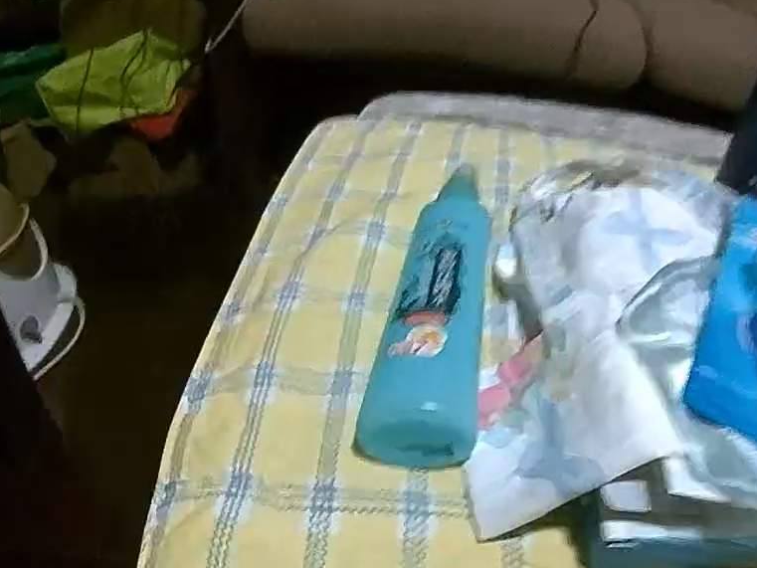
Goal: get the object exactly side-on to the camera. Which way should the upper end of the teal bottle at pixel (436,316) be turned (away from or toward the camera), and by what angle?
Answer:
turn it toward the camera by 54°
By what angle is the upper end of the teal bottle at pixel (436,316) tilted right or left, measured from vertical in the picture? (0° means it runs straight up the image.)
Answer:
right by 11°
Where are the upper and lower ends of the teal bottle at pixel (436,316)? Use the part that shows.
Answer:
(468,165) and (411,468)
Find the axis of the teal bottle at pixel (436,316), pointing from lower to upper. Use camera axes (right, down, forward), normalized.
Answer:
(0.19, -0.60, 0.78)
